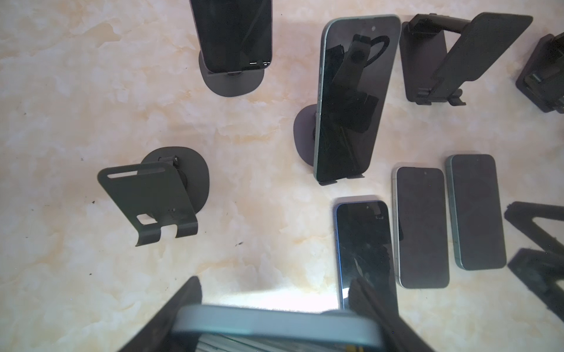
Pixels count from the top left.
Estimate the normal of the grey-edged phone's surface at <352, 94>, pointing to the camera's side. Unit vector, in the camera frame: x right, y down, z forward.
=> x=0.28, y=0.53, z=-0.80
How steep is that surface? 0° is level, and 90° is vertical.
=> 41°
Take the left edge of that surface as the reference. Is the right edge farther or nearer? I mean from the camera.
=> farther
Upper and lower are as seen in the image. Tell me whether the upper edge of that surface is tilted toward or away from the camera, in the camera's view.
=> toward
